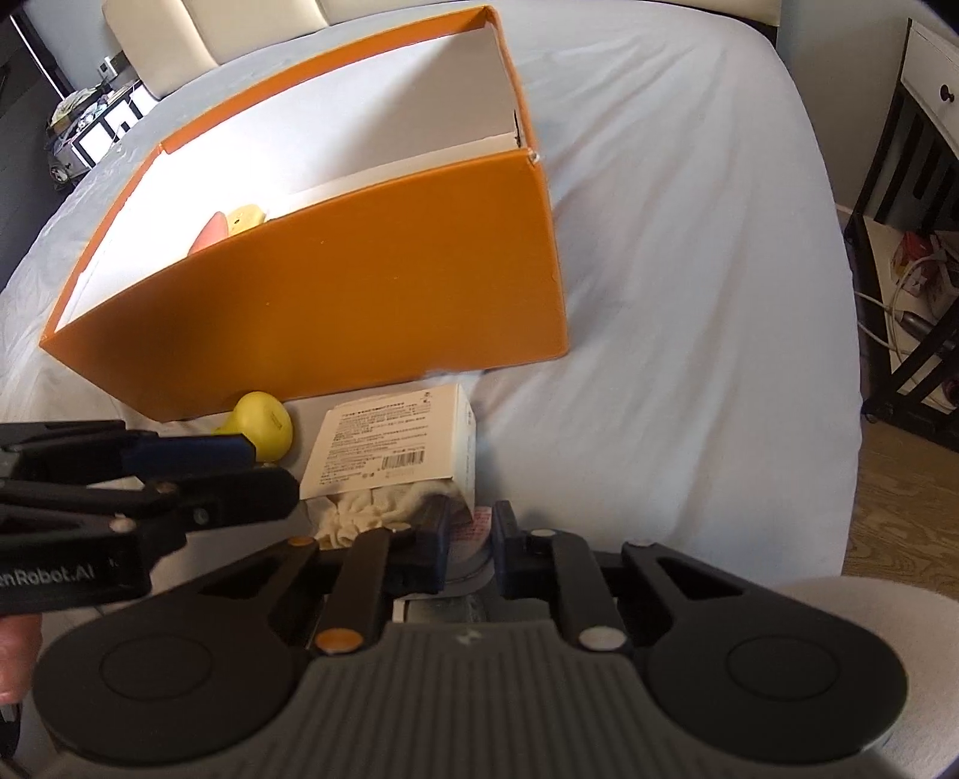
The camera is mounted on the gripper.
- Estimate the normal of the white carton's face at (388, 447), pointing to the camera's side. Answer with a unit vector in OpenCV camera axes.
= (-0.26, -0.73, -0.63)
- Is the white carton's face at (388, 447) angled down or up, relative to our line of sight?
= Up
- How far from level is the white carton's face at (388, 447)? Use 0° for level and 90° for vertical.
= 22 degrees
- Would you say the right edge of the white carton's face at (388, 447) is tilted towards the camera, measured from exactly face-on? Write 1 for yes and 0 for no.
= 1
